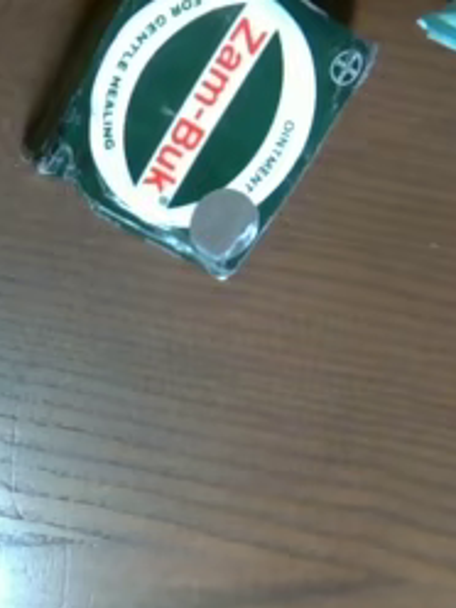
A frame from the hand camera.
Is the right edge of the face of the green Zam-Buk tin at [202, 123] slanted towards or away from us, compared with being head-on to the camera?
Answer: away
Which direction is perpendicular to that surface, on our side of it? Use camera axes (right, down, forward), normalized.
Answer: (0.26, 0.32, -0.91)
